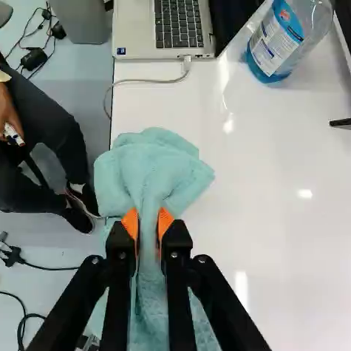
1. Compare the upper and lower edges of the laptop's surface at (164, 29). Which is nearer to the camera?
Lower.
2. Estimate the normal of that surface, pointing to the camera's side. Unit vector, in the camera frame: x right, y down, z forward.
(0.15, -0.25, -0.96)
